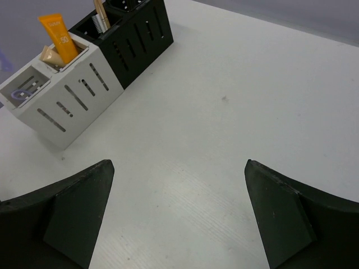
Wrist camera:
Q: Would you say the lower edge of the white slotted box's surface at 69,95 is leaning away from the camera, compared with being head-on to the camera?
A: Yes
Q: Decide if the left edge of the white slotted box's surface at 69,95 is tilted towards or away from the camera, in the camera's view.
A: Towards the camera
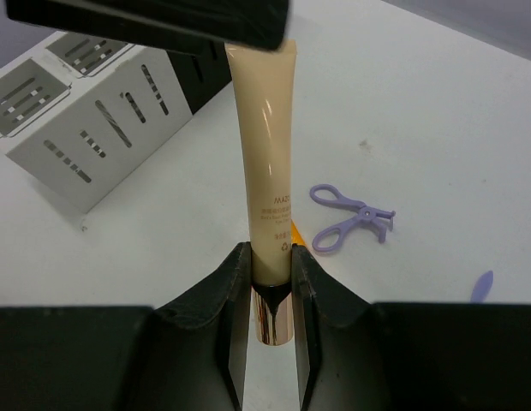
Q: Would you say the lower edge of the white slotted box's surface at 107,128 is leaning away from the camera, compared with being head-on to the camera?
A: Yes
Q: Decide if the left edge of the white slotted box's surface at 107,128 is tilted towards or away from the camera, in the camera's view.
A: Towards the camera
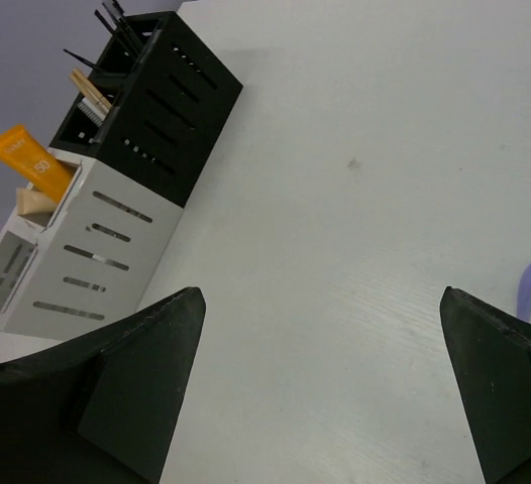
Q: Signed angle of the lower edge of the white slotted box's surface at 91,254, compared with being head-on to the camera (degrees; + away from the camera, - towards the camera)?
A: 18
